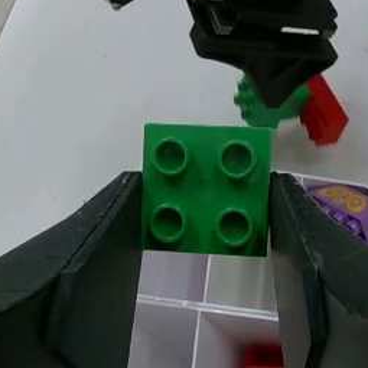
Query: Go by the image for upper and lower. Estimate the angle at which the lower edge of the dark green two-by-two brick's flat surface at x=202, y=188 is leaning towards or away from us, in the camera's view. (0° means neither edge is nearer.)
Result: away by 1 degree
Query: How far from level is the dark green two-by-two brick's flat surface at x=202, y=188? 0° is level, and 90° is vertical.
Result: 30 degrees
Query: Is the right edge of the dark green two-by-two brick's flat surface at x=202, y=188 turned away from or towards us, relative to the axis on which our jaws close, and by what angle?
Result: towards by 4 degrees
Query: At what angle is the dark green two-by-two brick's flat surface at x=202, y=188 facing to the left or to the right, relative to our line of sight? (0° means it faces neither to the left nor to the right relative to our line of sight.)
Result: left by 7 degrees
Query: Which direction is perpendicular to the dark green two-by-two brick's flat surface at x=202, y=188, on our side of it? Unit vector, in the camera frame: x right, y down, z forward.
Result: (-0.15, 0.01, -0.99)
